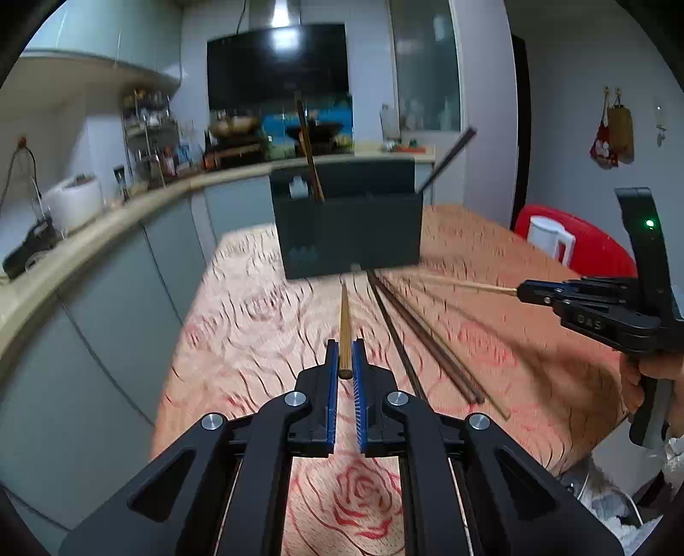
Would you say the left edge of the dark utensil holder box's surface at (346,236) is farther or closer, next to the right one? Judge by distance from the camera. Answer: closer
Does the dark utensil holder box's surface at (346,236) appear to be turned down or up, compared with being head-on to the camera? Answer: down
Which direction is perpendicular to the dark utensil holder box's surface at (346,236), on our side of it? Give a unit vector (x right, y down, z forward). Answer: (0.14, 0.52, -0.84)
